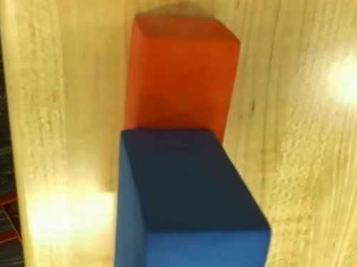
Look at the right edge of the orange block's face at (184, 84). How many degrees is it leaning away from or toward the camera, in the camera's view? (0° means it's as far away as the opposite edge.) 11° away from the camera
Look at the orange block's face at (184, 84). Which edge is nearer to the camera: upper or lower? The upper edge
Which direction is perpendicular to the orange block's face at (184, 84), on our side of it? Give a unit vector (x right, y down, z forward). [0.17, 0.38, -0.91]
